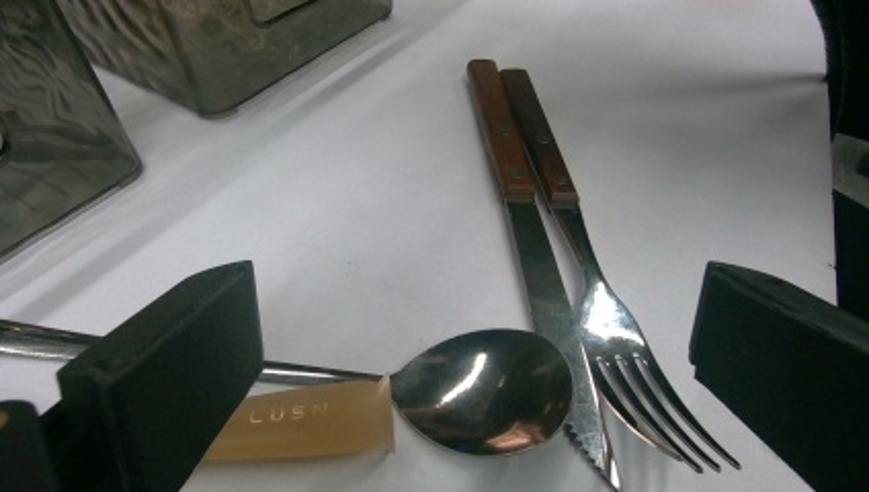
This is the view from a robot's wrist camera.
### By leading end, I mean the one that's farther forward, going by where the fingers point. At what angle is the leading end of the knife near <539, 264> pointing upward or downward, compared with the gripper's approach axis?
Upward by 37°.

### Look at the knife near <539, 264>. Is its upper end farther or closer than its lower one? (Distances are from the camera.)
Farther.

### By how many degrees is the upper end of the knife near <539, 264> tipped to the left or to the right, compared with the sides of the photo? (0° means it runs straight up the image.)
To the left by 17°.

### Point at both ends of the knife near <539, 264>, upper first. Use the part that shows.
<475, 60> and <609, 490>

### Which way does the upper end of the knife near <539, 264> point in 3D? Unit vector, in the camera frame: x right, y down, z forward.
[-0.13, -0.81, 0.57]

